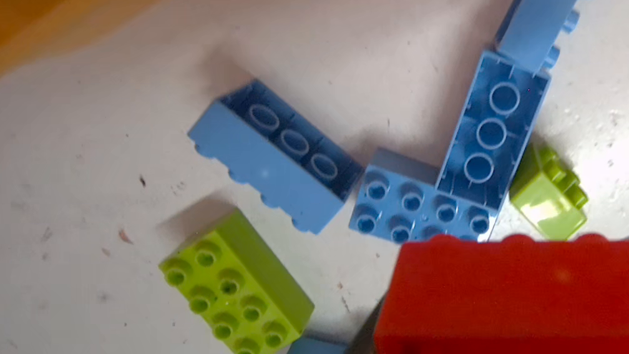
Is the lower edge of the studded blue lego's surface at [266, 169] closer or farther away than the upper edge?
farther away
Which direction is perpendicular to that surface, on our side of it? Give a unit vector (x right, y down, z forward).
x=-0.34, y=0.43, z=-0.84
